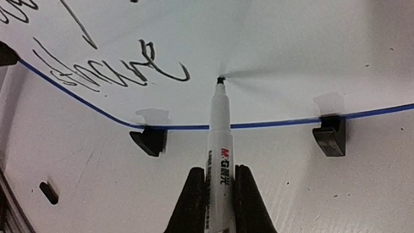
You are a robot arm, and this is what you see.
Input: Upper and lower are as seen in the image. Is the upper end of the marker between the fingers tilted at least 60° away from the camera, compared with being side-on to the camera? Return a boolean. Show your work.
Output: Ends: upper column 220, row 77; lower column 219, row 232
Axis, lower to upper (right, down, forward): x=0.04, y=-0.68, z=0.73
Result: false
